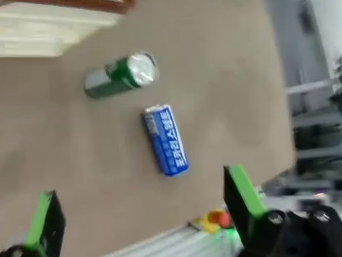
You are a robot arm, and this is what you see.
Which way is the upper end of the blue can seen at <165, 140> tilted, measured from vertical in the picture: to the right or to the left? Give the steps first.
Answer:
Ends: upper <154, 106>; lower <176, 175>
Result: Left
